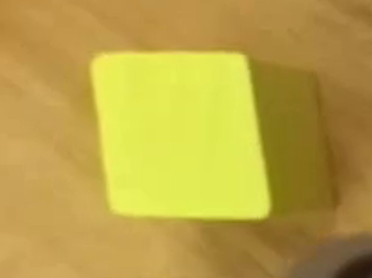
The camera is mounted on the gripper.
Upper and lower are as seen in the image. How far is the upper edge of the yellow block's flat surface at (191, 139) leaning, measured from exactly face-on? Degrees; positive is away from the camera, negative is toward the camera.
1
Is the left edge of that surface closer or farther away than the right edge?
farther away
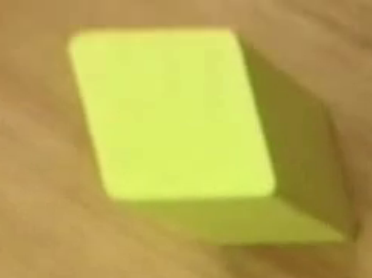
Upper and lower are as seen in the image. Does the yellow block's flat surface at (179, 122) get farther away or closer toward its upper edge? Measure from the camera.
farther away
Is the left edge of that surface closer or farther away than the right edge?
farther away
